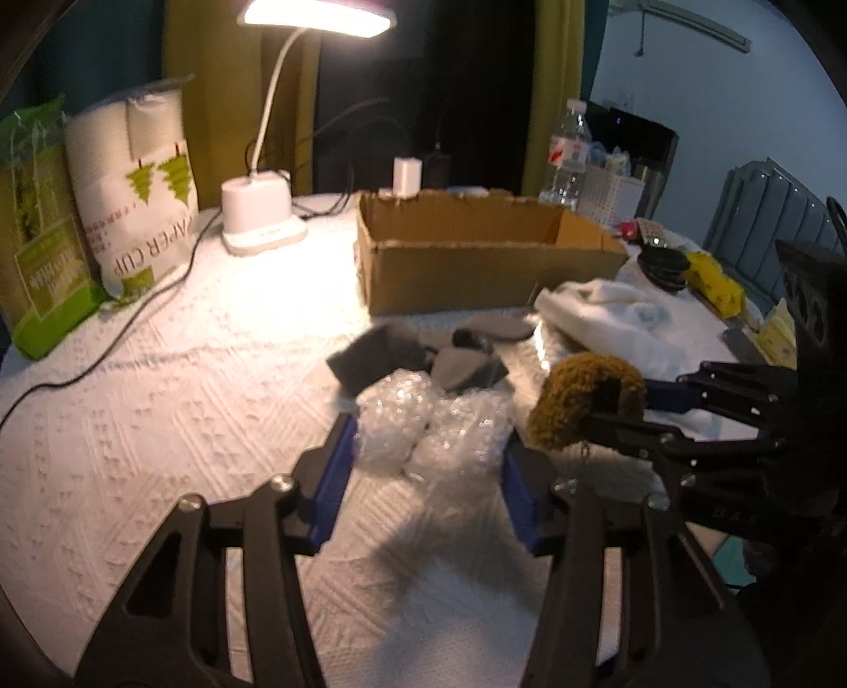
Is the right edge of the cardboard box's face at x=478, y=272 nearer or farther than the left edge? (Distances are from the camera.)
Farther.
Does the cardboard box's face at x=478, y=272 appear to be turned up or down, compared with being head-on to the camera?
Down.
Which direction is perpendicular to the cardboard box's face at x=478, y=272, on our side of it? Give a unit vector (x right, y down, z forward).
[0.23, 0.78, -0.58]
